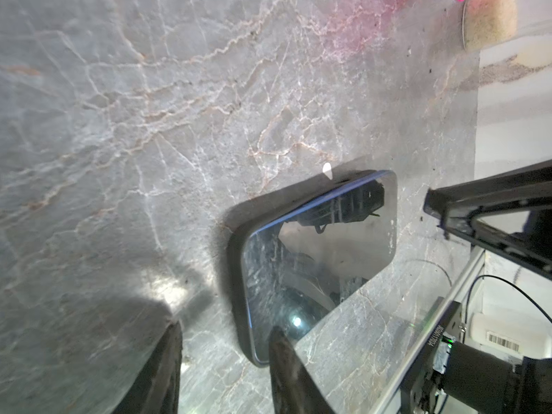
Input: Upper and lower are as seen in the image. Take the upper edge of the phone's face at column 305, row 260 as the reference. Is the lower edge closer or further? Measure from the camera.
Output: Further.
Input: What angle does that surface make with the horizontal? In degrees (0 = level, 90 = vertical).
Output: 2°.
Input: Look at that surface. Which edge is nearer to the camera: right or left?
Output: Left.
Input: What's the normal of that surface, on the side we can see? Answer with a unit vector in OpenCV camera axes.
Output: [0.70, 0.09, -0.71]
